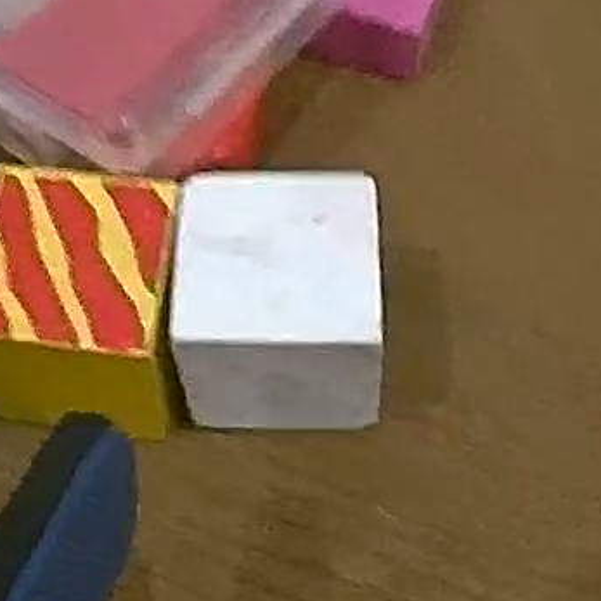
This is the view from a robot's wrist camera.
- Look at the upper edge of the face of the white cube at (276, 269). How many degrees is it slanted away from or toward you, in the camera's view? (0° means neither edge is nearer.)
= 30° away from me
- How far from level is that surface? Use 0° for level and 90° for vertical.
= 1°
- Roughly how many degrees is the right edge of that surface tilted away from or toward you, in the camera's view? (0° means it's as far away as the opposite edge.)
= 4° toward me
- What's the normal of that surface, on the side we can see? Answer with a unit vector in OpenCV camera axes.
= x=-0.04, y=-0.48, z=-0.88
